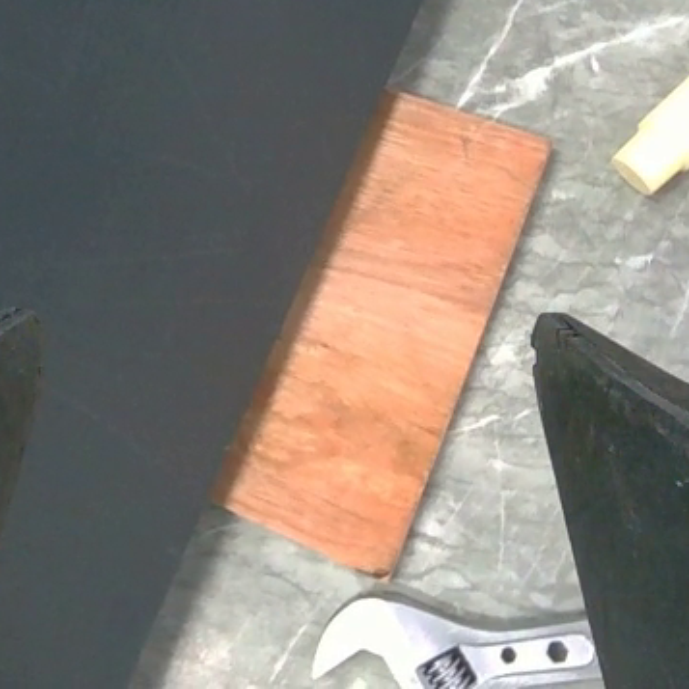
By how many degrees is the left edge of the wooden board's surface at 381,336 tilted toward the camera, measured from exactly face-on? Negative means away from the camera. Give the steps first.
Normal (right, down, forward): [-0.14, -0.09, -0.99]
Result: -6
